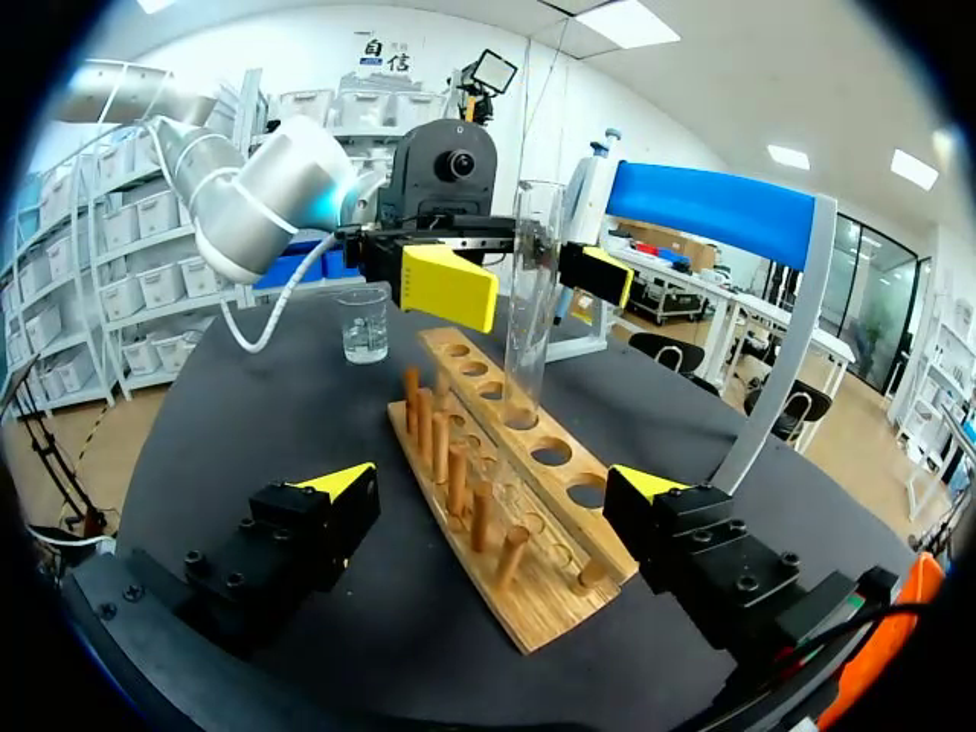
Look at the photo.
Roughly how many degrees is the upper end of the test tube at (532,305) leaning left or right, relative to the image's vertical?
6° right
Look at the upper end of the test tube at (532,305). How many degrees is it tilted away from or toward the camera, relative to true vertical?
1° toward
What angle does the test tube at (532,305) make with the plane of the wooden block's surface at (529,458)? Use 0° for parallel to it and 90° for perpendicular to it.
89°
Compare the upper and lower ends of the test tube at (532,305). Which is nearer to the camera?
upper
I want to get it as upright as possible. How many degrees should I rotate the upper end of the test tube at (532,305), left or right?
turn it 1° right
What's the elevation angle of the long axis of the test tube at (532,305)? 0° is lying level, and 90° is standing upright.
88°
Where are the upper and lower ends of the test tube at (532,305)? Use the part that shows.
(543,181) and (517,429)
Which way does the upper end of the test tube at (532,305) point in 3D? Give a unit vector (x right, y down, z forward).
x=0.04, y=-0.86, z=-0.51
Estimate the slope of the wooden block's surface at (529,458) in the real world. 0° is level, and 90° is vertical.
1°
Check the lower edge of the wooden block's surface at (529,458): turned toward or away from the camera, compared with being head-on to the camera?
toward
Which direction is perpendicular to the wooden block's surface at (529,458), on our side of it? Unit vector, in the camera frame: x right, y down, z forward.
x=0.05, y=-0.87, z=-0.50
